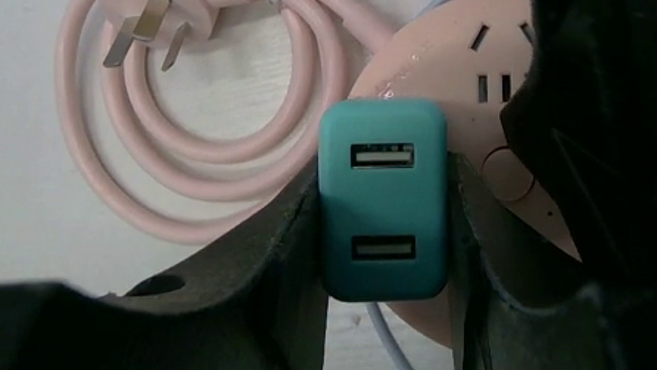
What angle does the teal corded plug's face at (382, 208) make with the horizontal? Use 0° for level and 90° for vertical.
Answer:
14°.
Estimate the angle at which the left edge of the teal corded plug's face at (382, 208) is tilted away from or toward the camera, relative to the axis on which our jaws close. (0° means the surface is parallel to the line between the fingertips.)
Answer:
0°.
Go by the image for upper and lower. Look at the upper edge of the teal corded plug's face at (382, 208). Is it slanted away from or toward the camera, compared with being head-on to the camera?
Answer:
Toward the camera.
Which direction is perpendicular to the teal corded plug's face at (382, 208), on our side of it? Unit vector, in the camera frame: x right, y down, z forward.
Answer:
[-0.15, 0.13, -0.98]
